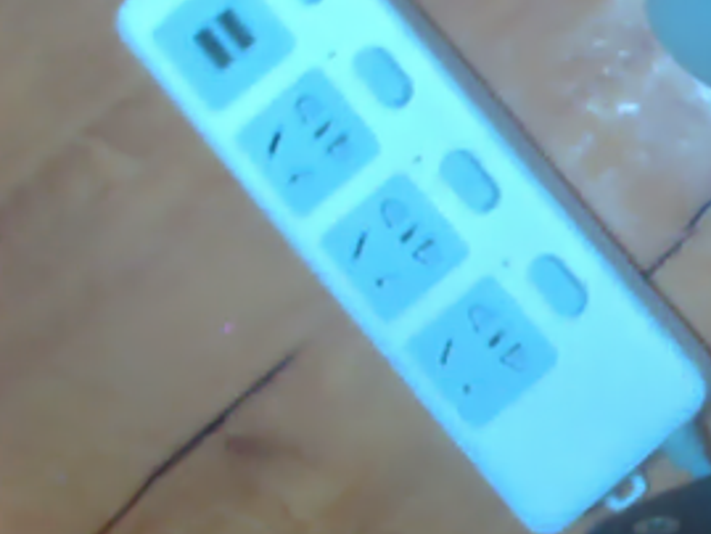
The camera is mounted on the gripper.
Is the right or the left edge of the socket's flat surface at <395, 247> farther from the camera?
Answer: The left edge
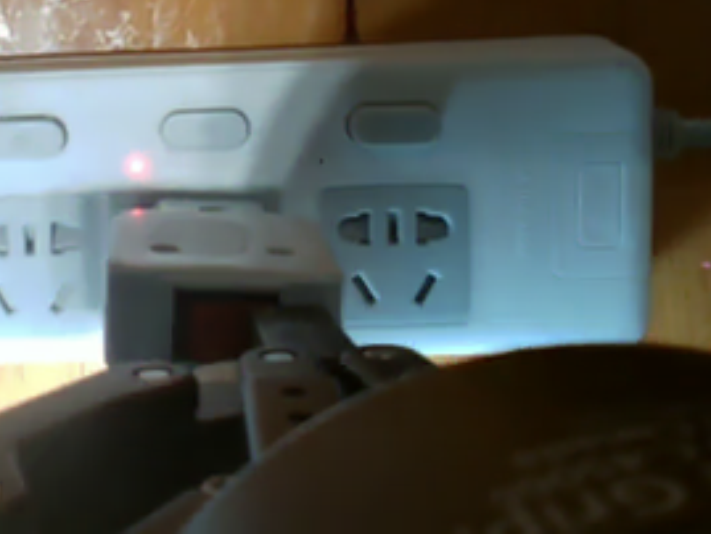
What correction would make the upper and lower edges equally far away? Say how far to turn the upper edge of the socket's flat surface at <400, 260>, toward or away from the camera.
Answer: Turn it away from the camera by 16 degrees
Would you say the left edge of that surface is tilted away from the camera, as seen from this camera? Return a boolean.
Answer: False
